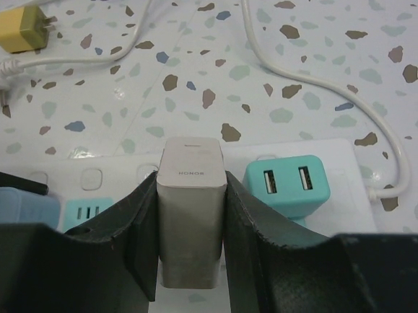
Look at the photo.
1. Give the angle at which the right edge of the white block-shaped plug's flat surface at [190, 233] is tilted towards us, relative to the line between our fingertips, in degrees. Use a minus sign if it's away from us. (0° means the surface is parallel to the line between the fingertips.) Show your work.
Normal (right, down, forward): x=0.08, y=0.43, z=-0.90
Line between the fingertips: x=1.00, y=0.00, z=0.05
Result: -2
